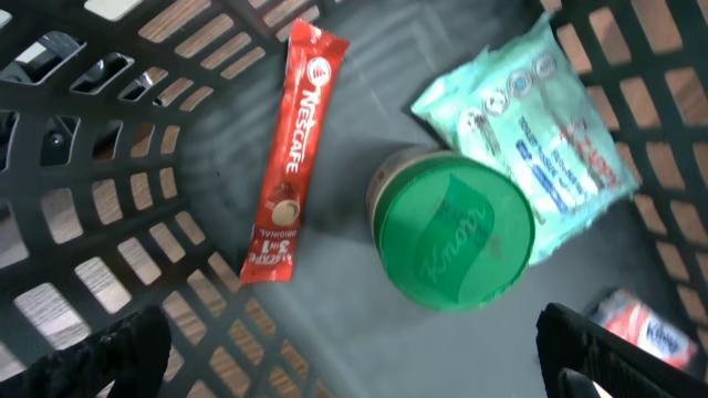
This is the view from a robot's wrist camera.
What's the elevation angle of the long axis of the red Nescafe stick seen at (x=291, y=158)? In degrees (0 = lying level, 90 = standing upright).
1 degree
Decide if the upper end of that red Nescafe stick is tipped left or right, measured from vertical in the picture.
right
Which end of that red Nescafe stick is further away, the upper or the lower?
the lower end
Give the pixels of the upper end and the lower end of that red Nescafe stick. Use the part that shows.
(x=321, y=25) and (x=262, y=285)
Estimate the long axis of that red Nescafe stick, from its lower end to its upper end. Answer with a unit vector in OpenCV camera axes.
[0.26, -0.94, -0.22]
